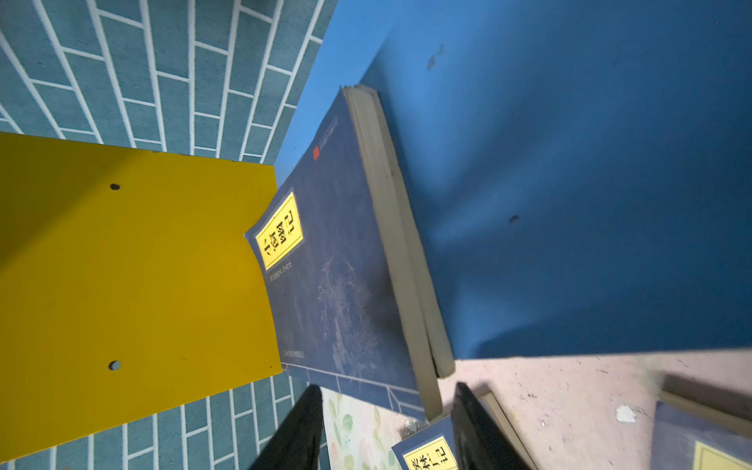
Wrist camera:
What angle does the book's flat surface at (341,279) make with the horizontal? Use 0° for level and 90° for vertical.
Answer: 3°
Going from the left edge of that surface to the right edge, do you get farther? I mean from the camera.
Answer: no
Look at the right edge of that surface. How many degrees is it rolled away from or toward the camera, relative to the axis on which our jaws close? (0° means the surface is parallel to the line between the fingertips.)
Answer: toward by 53°
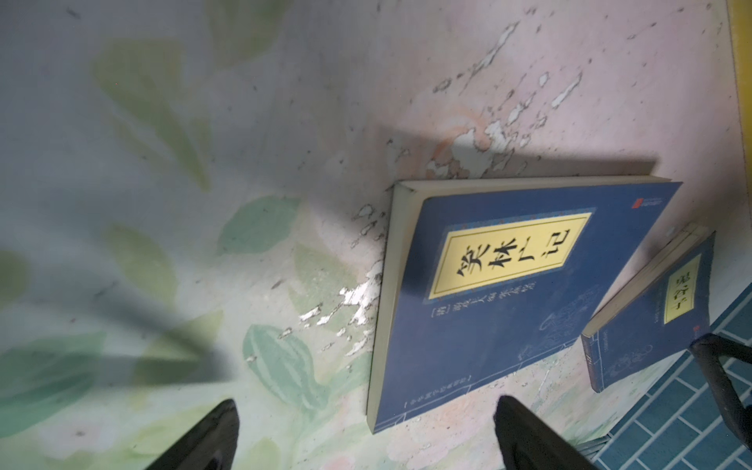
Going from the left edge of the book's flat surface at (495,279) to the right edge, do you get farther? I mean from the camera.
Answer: yes
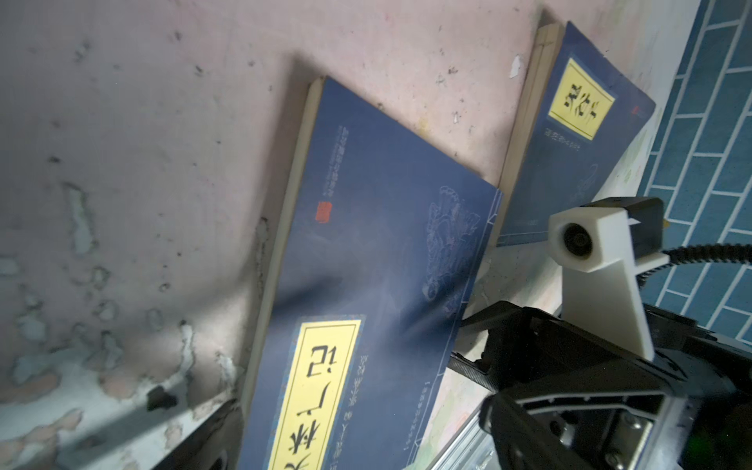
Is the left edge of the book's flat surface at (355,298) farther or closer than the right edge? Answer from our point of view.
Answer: closer
